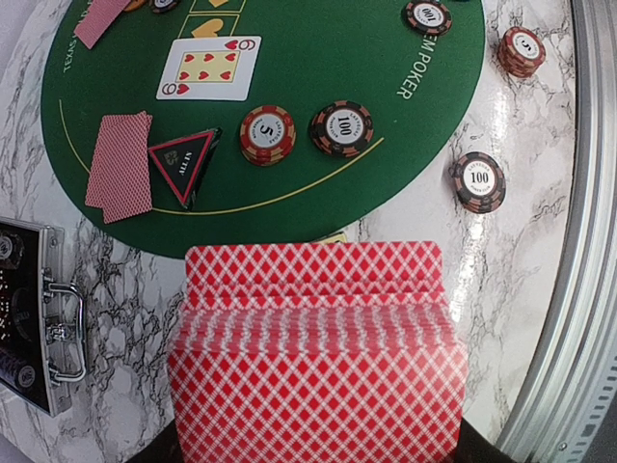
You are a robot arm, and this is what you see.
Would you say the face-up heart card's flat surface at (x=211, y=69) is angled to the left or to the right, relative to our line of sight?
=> To the left.
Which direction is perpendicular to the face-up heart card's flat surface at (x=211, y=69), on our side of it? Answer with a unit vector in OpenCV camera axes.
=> x=-0.11, y=-0.01, z=-0.99
